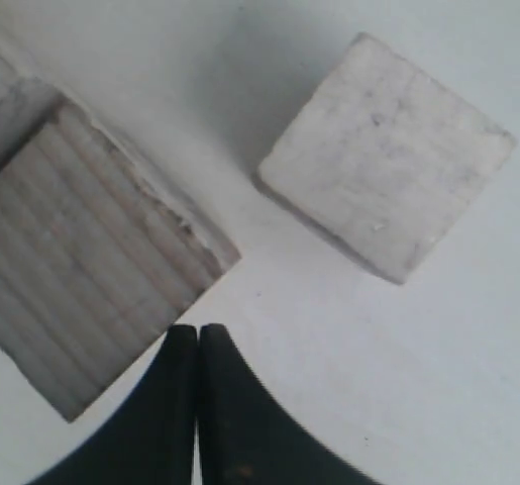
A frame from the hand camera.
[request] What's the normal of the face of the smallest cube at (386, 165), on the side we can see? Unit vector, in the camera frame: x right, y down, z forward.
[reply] x=-0.02, y=0.02, z=-1.00
